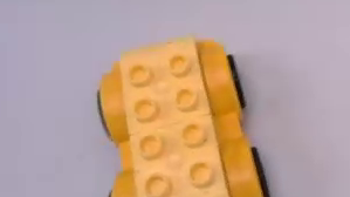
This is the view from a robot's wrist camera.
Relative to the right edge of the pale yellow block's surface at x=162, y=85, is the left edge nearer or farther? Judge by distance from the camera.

farther

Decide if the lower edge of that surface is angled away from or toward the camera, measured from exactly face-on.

toward

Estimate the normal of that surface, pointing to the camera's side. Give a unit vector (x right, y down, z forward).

[-0.23, -0.40, -0.89]

